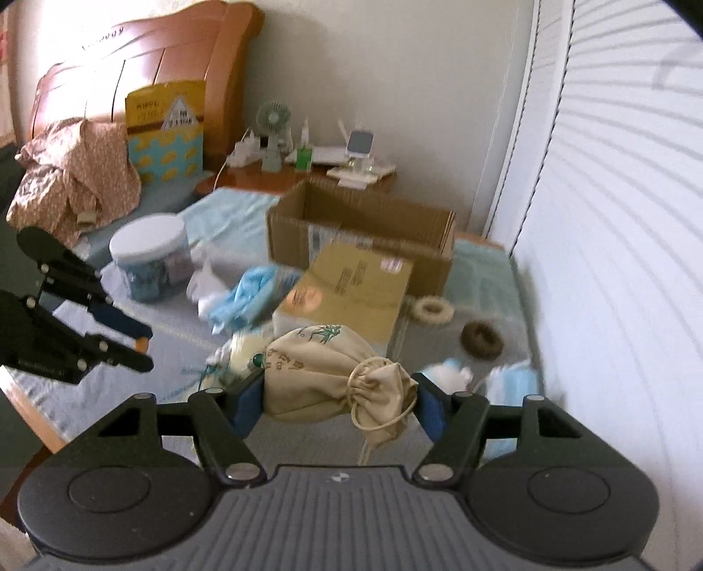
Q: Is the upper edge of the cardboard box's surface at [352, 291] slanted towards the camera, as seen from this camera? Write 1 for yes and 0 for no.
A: 0
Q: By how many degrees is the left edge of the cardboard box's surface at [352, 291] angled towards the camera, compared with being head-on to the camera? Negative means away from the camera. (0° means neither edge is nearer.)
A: 10
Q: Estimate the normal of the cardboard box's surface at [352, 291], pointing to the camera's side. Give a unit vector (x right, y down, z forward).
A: [0.11, -0.79, -0.60]
